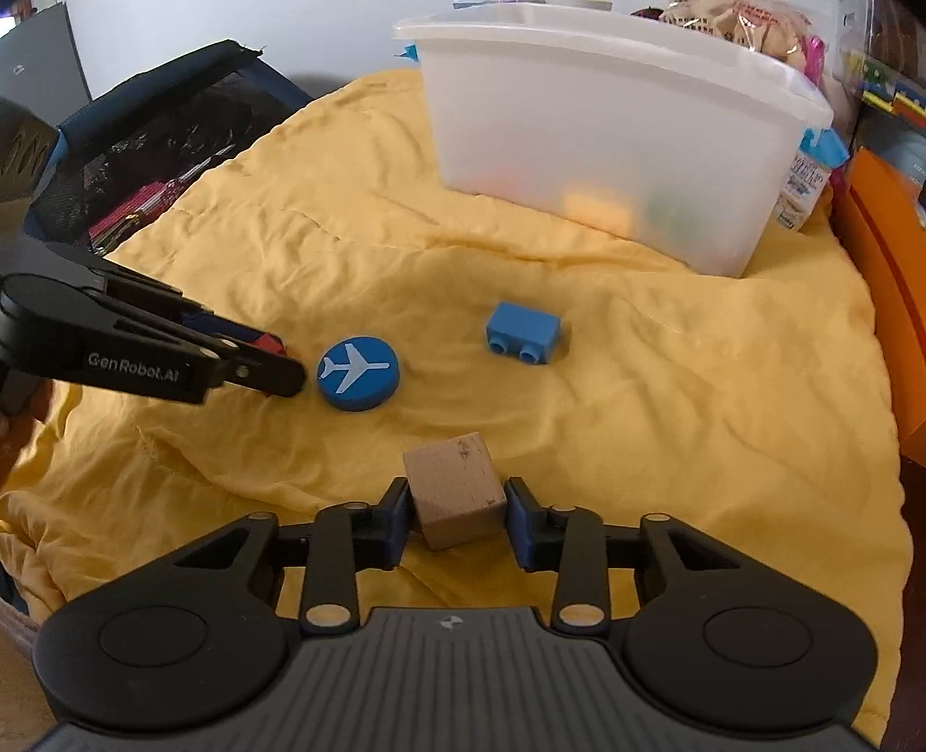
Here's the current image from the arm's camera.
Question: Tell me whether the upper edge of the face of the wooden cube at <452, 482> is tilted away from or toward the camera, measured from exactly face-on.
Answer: away

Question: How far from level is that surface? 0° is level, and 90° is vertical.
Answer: 3°

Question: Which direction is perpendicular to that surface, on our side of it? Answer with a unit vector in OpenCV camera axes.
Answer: (0.00, -0.61, -0.79)

